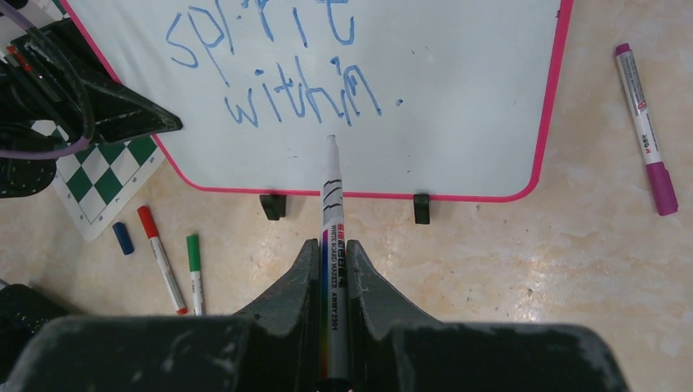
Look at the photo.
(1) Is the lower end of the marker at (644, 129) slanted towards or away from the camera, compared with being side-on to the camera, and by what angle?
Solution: 6 degrees towards the camera
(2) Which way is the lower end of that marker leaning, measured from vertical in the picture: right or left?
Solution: Right
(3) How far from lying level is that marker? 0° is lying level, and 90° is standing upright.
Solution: 0 degrees
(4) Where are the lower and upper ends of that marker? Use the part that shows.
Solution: (669, 214) and (620, 45)
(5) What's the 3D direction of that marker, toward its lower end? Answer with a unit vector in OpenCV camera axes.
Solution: [0.19, 0.98, -0.11]
